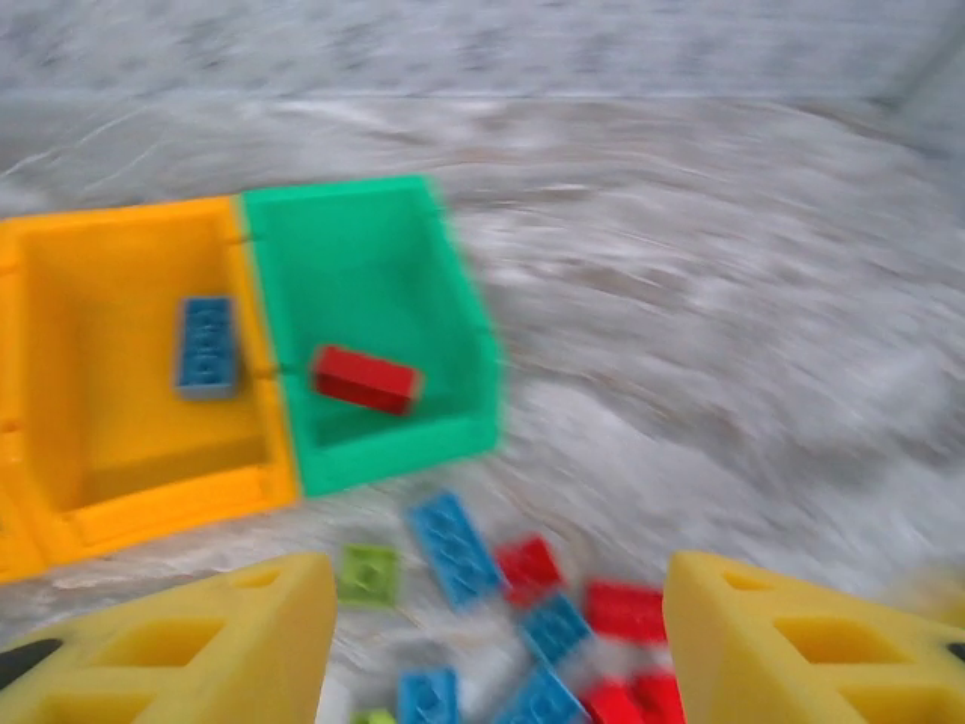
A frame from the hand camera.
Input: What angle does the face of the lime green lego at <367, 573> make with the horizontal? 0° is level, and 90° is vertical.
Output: 4°
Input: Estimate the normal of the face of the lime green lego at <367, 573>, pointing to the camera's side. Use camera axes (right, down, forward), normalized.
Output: (0.19, -0.39, -0.90)
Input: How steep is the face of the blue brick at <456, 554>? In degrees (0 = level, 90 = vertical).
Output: 3°
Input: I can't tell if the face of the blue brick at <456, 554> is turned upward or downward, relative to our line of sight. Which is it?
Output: upward
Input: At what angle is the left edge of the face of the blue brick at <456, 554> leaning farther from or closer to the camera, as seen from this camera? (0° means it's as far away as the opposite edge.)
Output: 6° closer to the camera
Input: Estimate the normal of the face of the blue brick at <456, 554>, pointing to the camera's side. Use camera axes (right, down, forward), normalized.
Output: (0.15, -0.45, -0.88)
